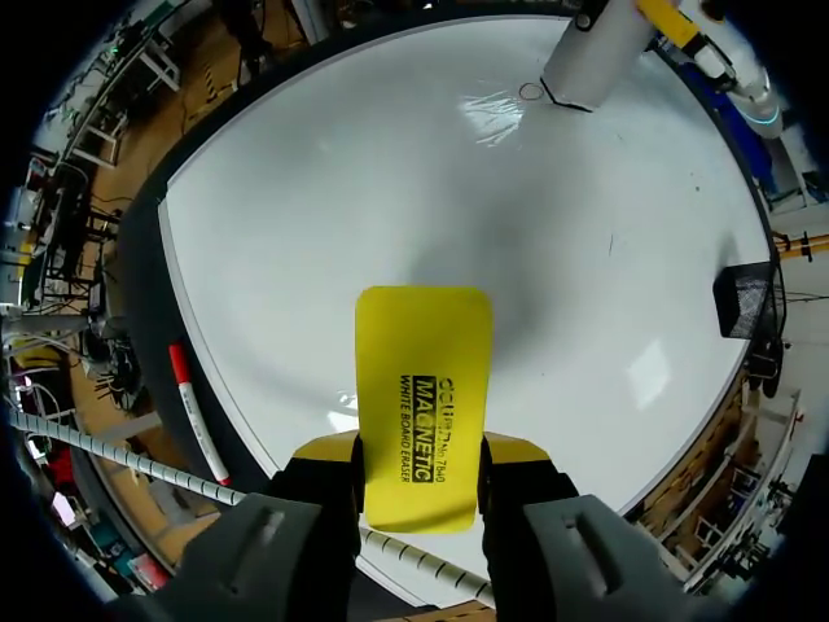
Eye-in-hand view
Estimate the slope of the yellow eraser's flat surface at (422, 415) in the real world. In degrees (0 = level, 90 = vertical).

1°.

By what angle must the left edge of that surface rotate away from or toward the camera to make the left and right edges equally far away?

0°.

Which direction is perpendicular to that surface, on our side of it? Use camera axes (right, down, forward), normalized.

x=-0.04, y=-0.03, z=-1.00

